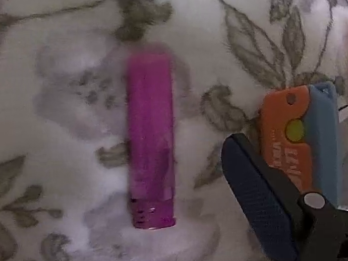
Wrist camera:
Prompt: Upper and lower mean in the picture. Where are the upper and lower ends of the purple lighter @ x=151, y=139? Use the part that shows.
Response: x=145, y=49 and x=154, y=228

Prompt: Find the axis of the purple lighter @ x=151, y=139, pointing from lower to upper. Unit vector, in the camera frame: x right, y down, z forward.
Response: x=-0.07, y=-1.00, z=0.00

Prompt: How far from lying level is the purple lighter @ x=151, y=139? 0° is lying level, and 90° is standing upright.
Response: 1 degree

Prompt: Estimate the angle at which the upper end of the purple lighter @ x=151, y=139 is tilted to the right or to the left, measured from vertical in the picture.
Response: 3 degrees to the left

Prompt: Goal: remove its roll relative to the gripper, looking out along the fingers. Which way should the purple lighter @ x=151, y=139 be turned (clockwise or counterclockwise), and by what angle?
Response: Turn it 3 degrees clockwise

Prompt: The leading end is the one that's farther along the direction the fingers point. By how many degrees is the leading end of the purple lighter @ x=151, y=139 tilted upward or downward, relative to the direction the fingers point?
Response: 60 degrees upward

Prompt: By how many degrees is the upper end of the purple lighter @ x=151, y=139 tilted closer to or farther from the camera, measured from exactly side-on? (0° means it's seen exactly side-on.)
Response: 2 degrees closer to the camera

